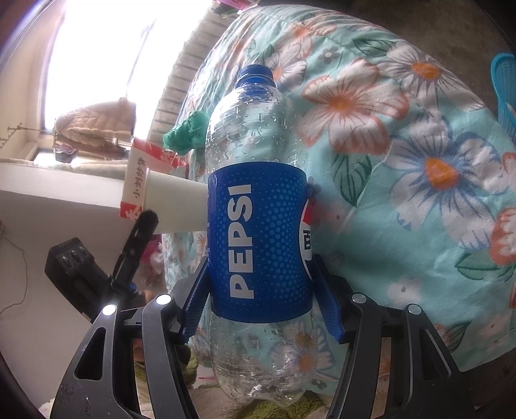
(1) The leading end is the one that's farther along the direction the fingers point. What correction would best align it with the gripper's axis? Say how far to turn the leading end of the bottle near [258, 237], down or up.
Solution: Turn it 63 degrees down.
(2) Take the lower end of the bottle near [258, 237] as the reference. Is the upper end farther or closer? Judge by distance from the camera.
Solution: Farther.
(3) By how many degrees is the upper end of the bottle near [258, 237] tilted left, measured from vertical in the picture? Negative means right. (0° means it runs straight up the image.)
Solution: 3
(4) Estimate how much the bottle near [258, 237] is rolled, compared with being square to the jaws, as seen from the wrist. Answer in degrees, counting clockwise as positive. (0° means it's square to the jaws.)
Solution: -3
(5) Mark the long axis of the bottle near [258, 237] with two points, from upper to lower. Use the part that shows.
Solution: [252, 64] and [268, 407]
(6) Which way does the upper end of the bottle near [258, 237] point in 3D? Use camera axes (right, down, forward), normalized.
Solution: x=-0.04, y=-0.97, z=0.22
